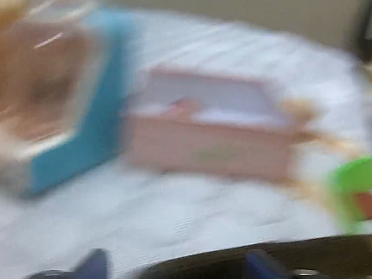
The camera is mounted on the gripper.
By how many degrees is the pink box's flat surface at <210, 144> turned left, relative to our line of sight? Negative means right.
-5
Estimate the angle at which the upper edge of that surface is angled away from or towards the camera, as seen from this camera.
Towards by 18 deg.
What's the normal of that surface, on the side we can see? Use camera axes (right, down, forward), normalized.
(0.02, 0.30, -0.95)
